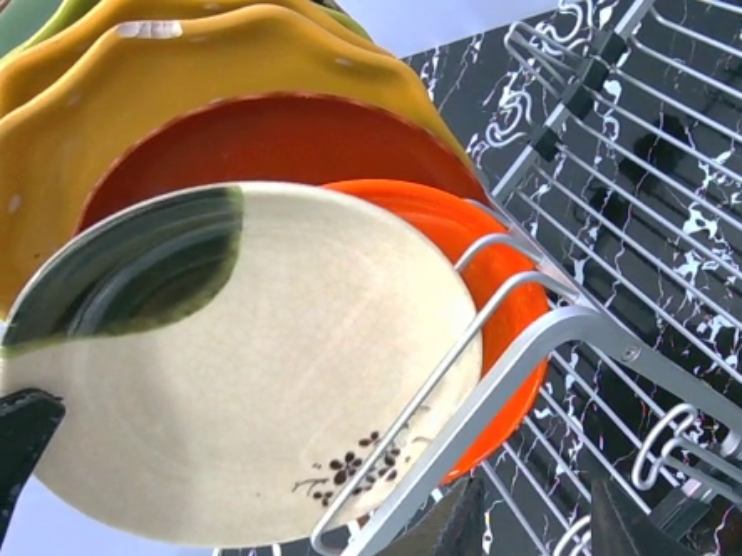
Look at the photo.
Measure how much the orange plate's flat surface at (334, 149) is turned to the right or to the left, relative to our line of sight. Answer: to the right by 6°
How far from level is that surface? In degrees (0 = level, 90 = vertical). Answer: 78°
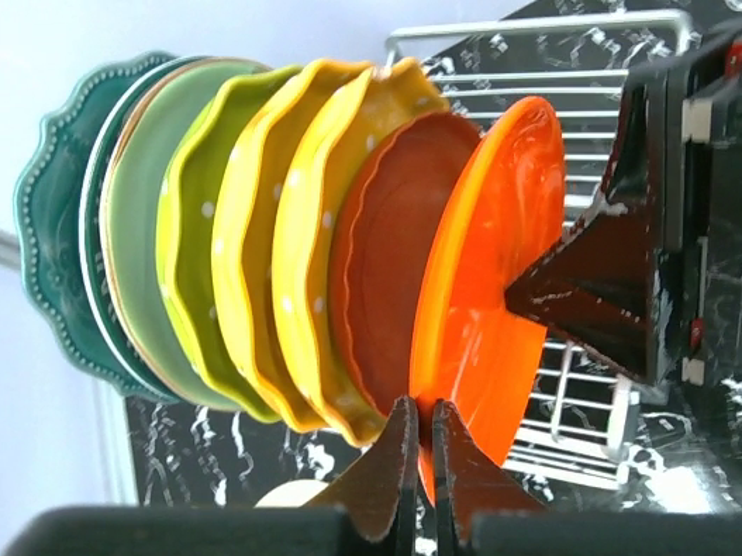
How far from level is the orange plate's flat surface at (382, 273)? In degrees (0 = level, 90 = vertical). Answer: 86°
